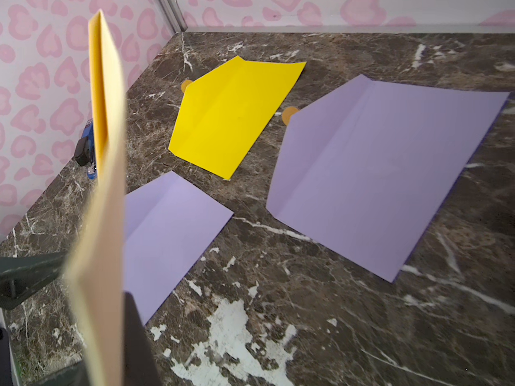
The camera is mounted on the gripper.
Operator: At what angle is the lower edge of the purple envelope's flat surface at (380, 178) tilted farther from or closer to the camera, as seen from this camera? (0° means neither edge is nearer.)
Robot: 31 degrees closer
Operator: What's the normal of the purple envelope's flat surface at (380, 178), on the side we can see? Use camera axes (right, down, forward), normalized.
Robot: [-0.19, -0.47, -0.86]
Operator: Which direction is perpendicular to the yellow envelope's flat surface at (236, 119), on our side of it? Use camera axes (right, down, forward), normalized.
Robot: [-0.20, -0.46, -0.87]
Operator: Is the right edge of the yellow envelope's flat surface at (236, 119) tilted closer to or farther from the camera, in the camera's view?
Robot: Closer
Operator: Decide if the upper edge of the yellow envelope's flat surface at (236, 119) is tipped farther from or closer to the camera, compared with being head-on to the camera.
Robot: Farther
